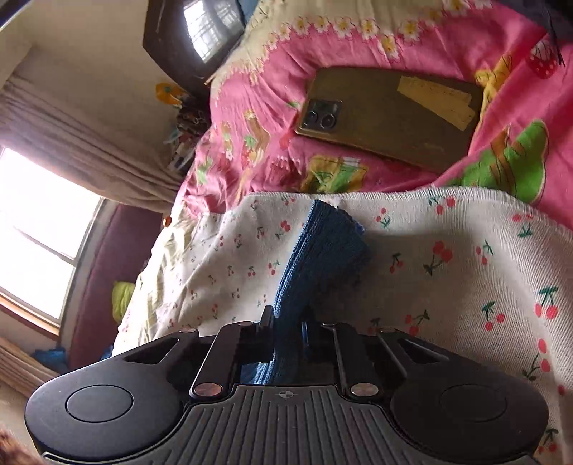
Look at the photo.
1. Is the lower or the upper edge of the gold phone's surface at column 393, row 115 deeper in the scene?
upper
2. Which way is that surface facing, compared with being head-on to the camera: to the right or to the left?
left
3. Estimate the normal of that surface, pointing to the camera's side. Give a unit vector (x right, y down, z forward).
(-0.67, -0.11, -0.73)
